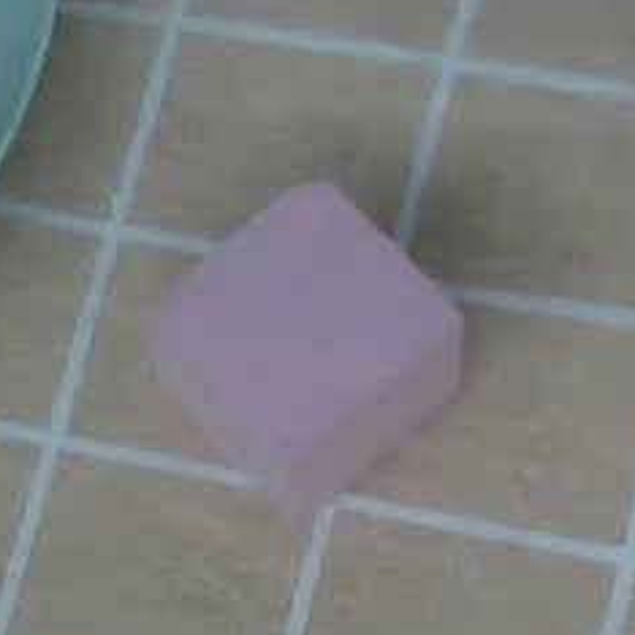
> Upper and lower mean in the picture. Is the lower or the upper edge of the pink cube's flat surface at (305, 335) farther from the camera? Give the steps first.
Normal (right, down, forward): x=-0.04, y=-0.37, z=-0.93
Result: upper
